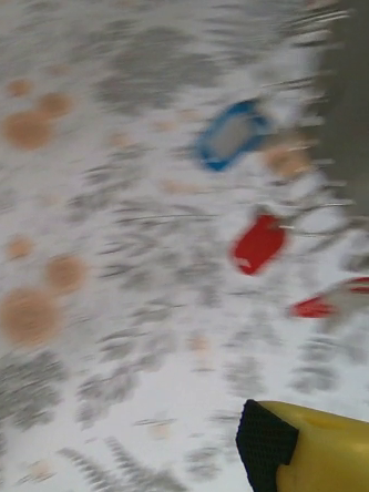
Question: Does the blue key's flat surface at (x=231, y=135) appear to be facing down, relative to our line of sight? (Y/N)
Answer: N

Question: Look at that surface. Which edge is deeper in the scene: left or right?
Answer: Right

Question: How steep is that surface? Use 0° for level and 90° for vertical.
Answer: 0 deg

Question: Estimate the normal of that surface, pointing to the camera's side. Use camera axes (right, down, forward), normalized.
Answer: x=0.33, y=-0.54, z=-0.78

